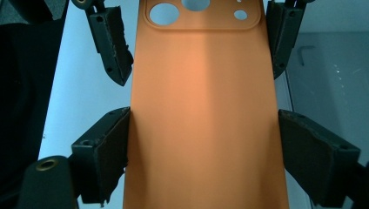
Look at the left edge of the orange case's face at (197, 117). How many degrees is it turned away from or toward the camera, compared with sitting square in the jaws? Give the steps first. Normal (right, down, forward): [0.00, -0.25, -0.97]
Line between the fingertips: [1.00, 0.01, 0.01]
Result: 1 degree away
